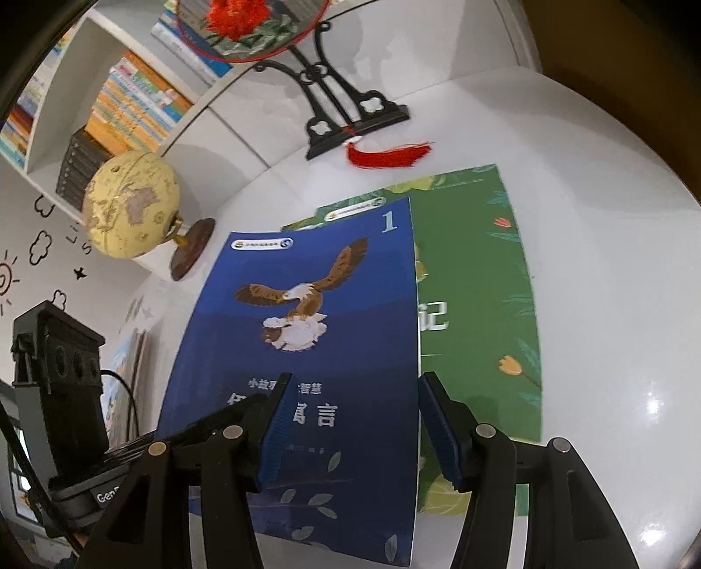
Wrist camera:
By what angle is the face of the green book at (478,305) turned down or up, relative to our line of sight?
Up by 26 degrees.
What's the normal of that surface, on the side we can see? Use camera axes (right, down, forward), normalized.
(-0.48, -0.49, -0.73)
